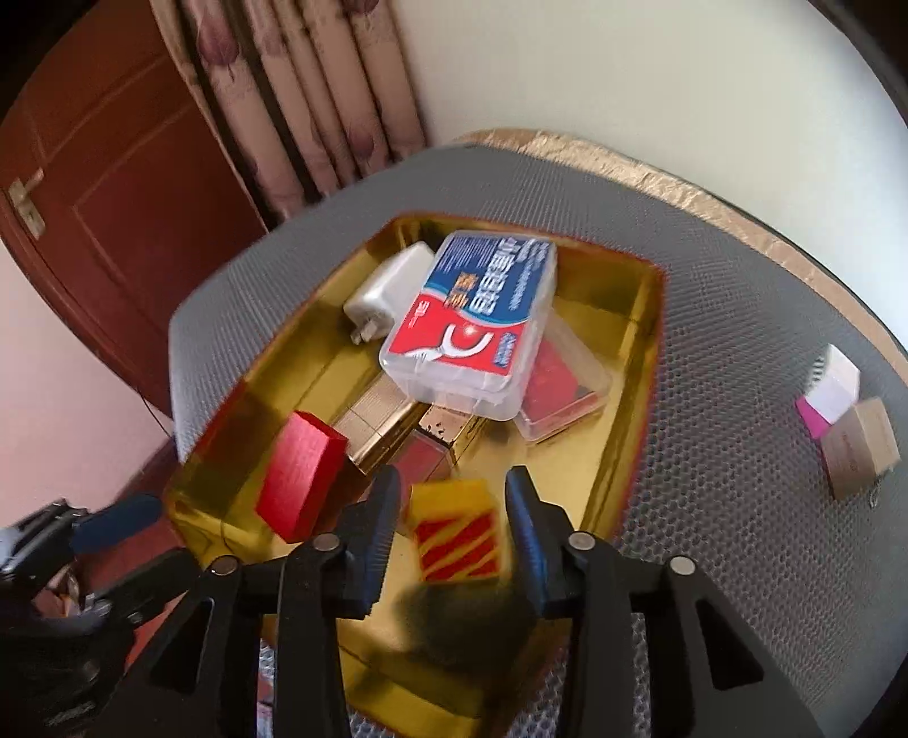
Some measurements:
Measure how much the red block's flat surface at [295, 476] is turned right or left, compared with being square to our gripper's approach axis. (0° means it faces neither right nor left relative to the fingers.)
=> 17° left
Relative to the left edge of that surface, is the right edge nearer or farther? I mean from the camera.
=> nearer
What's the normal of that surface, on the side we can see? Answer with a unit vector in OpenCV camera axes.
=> (-0.26, -0.30, -0.92)
